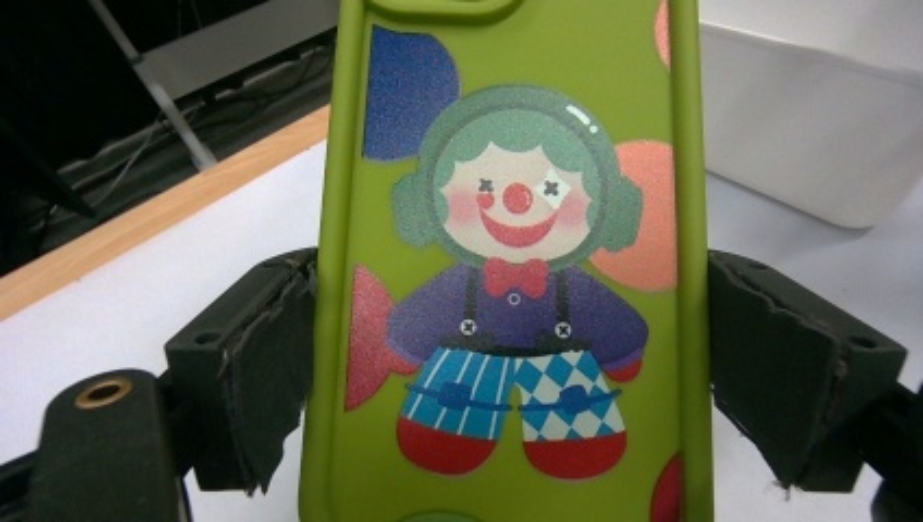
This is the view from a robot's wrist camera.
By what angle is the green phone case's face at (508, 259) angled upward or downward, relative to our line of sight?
8° up

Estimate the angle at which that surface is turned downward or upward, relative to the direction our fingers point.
25° up

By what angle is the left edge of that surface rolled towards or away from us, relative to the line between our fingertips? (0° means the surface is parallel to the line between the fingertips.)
1° away

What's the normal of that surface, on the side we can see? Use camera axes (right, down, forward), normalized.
[-0.02, -0.13, -0.99]

